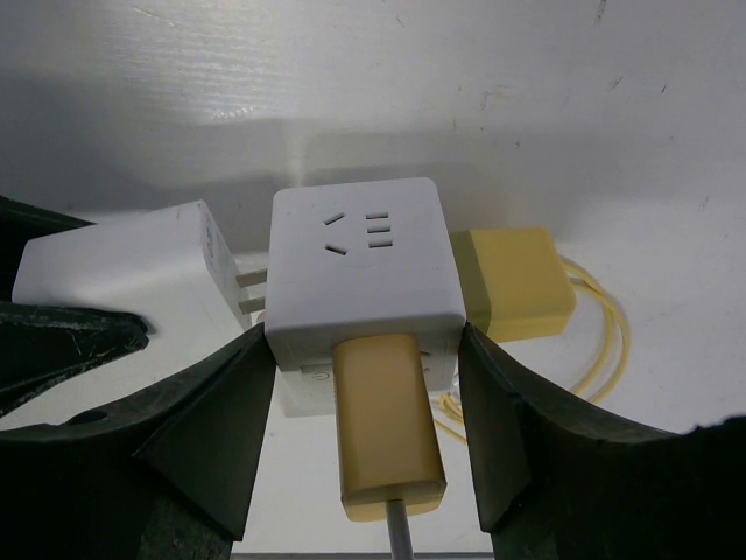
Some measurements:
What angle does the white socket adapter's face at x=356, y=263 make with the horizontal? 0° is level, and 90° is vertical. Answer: 67 degrees
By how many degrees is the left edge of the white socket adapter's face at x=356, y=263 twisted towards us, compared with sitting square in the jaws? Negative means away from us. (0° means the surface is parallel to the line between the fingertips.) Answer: -1
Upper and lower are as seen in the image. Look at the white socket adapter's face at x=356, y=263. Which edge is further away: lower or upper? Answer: Upper
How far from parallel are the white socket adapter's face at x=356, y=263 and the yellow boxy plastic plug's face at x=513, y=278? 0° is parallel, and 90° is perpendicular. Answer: 2 degrees
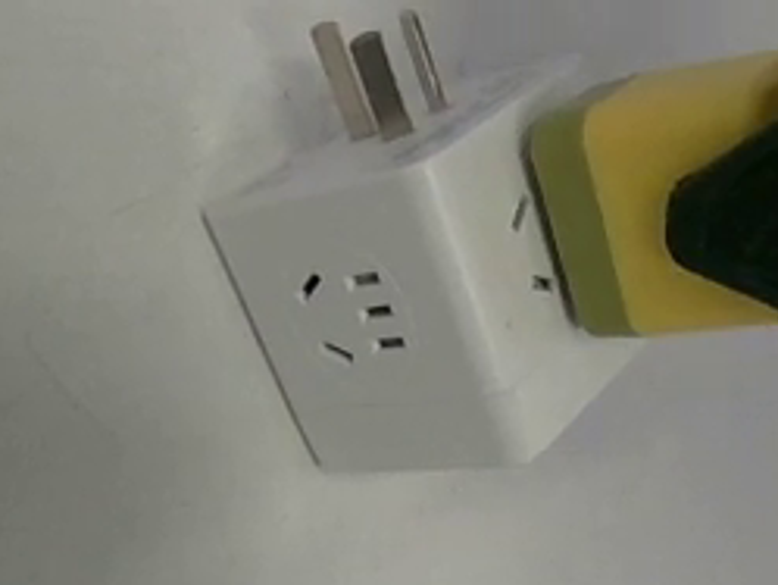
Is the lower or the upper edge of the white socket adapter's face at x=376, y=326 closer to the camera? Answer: Upper
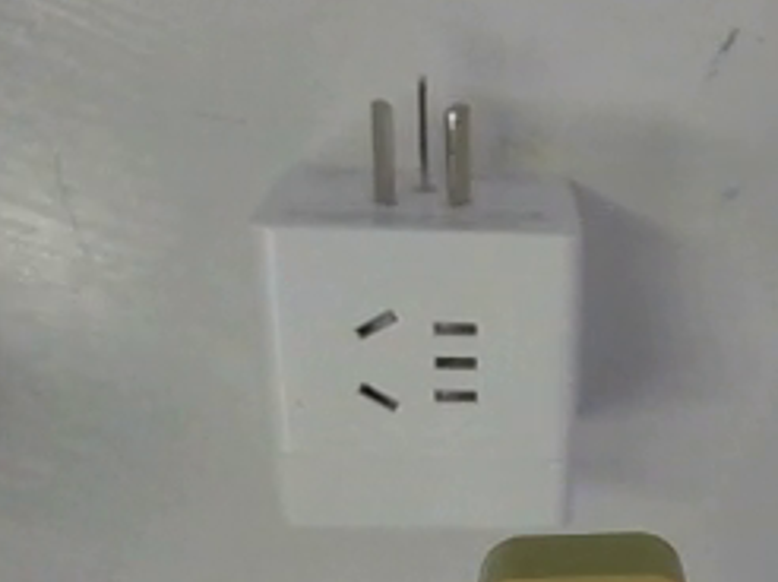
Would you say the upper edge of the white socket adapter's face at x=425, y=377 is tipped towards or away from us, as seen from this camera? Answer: Towards
